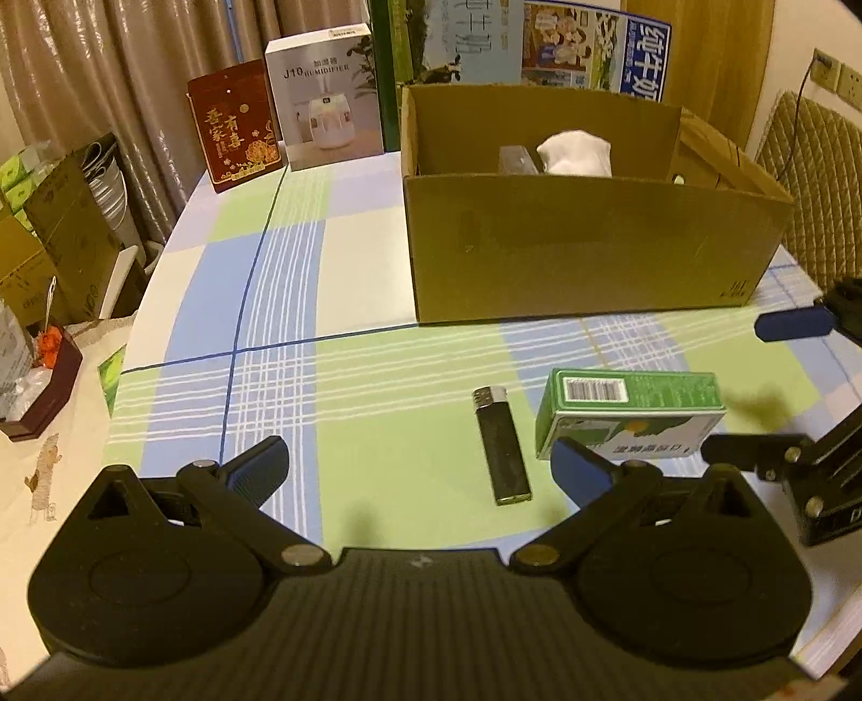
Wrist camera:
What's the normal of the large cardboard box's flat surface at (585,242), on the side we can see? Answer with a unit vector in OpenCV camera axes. x=0.05, y=0.80, z=-0.60
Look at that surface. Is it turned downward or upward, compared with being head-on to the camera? Downward
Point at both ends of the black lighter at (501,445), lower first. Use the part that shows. (515,503) and (486,386)
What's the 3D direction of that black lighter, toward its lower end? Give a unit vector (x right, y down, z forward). x=0.14, y=0.77, z=-0.62
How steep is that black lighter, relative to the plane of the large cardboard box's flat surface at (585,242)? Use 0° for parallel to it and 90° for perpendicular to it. 84 degrees
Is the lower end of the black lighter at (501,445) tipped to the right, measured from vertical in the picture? Yes
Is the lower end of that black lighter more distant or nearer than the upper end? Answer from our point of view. Nearer
